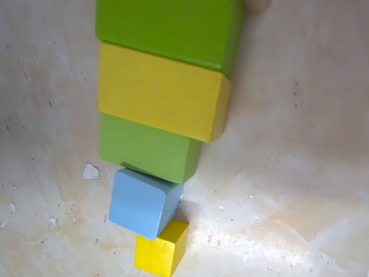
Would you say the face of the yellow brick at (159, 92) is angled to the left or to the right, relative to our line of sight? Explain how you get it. Normal (right, down, forward): [-0.34, 0.07, -0.94]
Result: left
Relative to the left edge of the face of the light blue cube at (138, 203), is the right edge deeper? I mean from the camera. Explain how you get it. Normal (right, down, forward): [-0.34, 0.07, -0.94]
Result: no
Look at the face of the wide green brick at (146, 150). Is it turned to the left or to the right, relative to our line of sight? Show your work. Normal (right, down, forward): [-0.35, 0.09, -0.93]
Result: left
